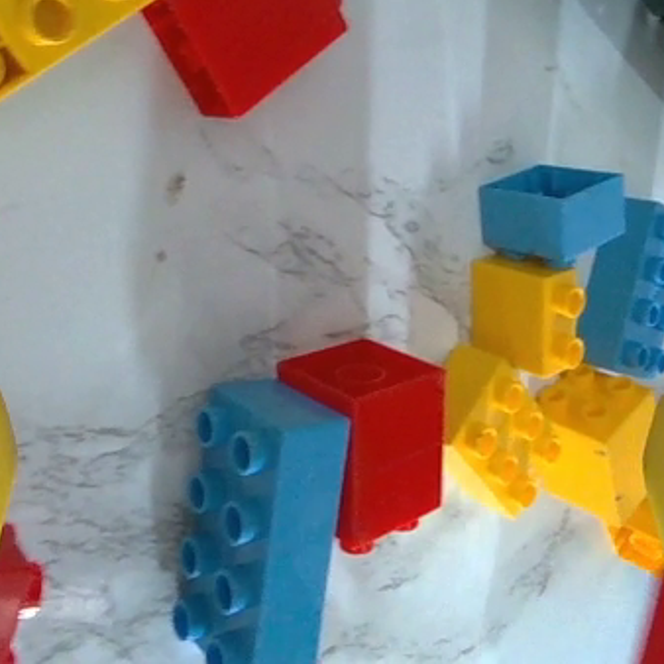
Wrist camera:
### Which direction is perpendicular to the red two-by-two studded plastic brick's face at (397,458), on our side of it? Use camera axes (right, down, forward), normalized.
x=0.63, y=0.24, z=-0.73

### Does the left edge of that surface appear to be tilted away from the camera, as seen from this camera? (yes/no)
No

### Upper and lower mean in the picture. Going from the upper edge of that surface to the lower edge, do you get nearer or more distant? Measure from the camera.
More distant

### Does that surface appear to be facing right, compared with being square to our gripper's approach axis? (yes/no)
Yes

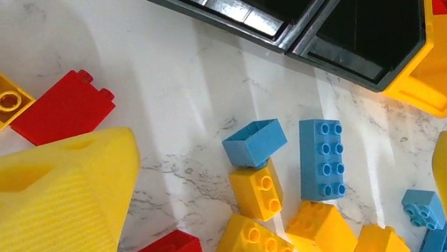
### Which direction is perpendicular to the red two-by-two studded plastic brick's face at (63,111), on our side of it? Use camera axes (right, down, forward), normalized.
x=0.48, y=-0.05, z=-0.88

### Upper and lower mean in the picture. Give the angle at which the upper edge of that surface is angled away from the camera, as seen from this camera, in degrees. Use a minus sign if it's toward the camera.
5

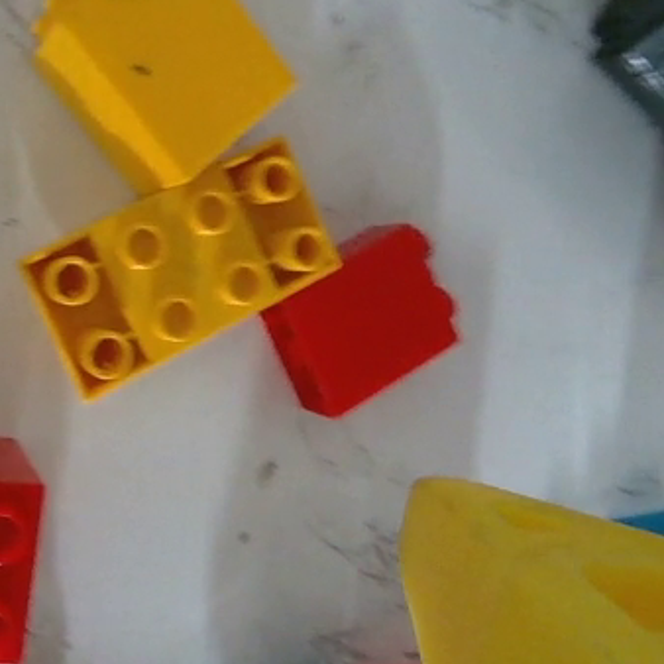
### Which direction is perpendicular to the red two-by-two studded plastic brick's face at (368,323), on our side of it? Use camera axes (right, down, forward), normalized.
x=0.50, y=0.08, z=-0.86

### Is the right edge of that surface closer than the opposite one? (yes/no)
No

